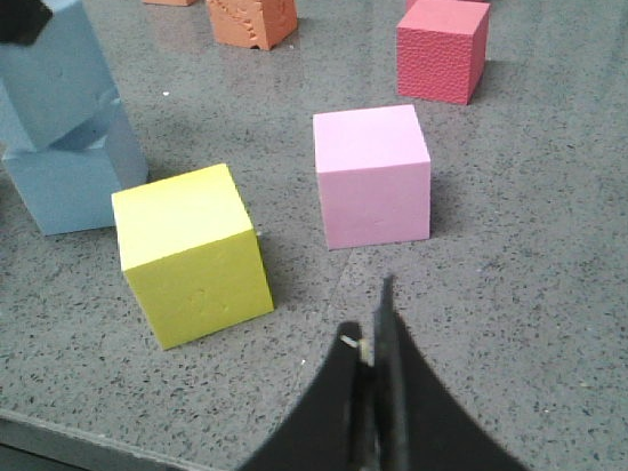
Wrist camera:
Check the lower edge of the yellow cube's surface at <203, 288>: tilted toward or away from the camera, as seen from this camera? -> away
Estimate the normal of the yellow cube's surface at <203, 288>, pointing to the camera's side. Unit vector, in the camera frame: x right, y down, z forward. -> (0.33, 0.61, -0.72)
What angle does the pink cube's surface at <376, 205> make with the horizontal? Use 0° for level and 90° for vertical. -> 89 degrees
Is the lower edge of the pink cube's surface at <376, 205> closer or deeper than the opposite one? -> deeper
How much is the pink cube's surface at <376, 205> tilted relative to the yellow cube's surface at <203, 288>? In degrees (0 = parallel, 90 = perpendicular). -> 17 degrees
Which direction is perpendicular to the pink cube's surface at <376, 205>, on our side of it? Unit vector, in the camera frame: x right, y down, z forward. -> (0.04, 0.70, -0.72)
